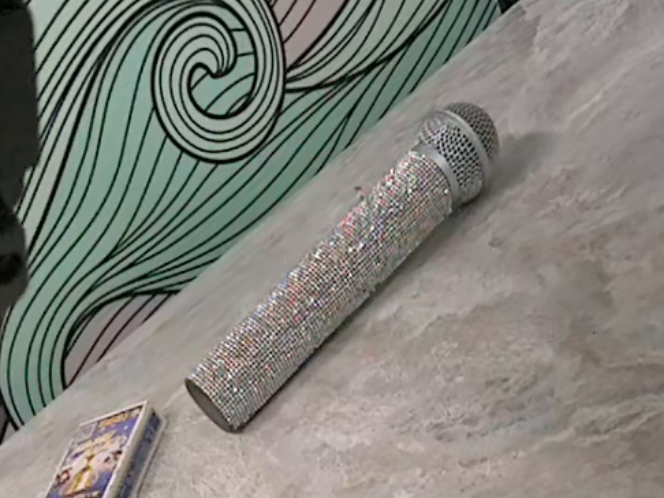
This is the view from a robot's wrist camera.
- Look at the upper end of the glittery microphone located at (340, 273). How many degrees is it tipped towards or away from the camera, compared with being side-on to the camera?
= 21° away from the camera
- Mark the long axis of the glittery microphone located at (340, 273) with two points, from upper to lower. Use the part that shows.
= (488, 117) and (207, 414)
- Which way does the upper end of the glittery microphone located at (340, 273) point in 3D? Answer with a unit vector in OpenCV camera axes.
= x=0.69, y=-0.63, z=0.36
